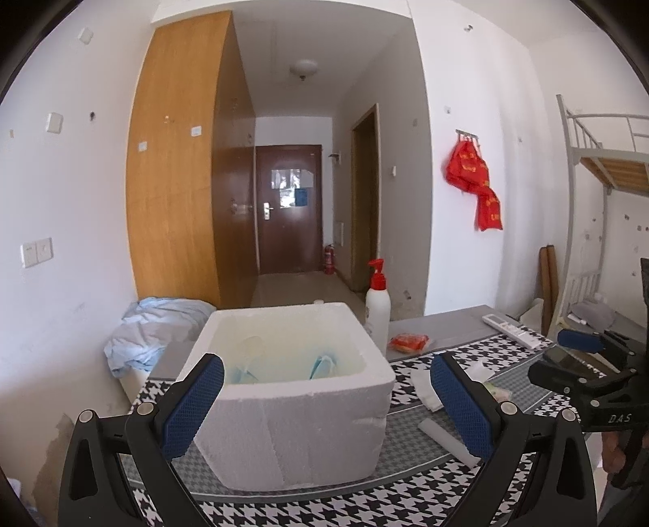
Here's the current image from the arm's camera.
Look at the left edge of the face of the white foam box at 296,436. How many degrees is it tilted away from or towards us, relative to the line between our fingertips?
towards by 11°
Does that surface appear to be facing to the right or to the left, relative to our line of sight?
right
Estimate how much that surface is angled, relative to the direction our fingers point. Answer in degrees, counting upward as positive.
-1
